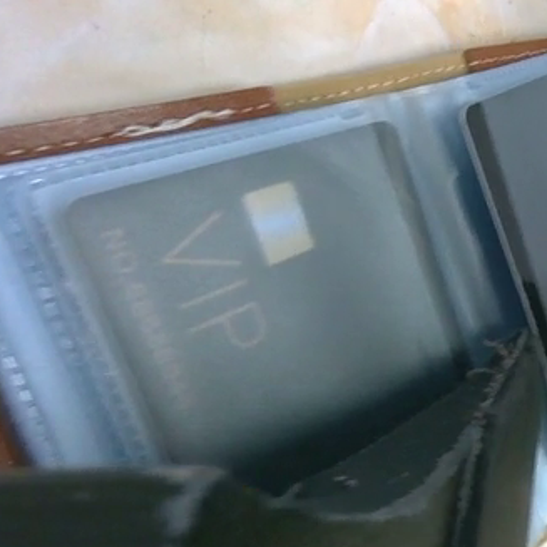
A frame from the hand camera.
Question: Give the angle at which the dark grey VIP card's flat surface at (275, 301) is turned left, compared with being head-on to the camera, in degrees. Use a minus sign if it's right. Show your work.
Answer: Normal (right, down, forward): (0.47, -0.10, -0.88)
Result: -28

